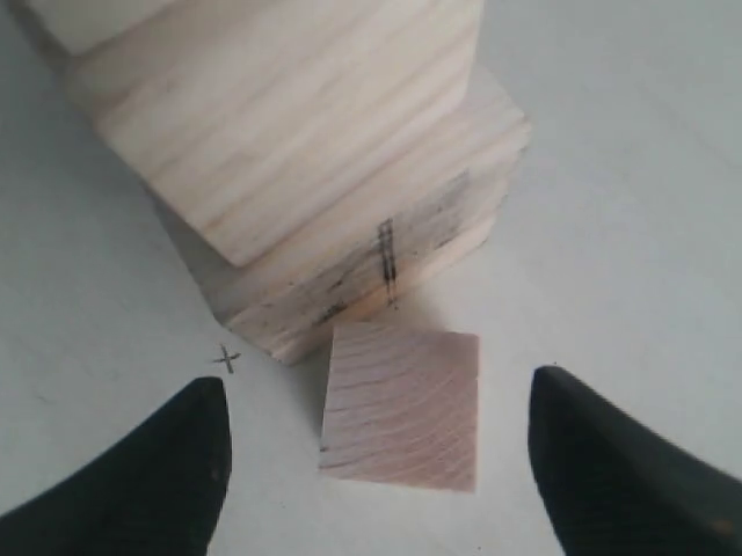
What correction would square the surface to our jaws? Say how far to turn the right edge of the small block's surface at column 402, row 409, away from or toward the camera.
Turn it 5 degrees away from the camera
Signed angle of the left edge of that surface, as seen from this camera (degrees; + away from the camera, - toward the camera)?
0
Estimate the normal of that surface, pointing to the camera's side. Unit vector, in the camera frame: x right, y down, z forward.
x=-0.06, y=-0.28, z=-0.96
